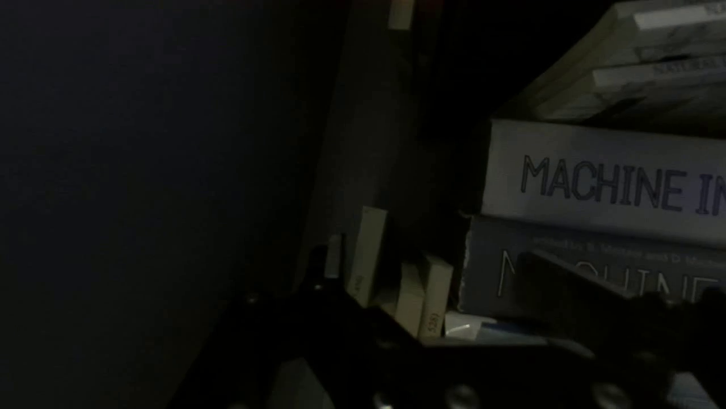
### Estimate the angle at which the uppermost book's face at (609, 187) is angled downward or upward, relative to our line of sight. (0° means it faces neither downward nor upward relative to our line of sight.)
8 degrees upward

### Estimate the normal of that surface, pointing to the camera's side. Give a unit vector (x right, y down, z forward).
x=-0.08, y=-0.08, z=-0.99

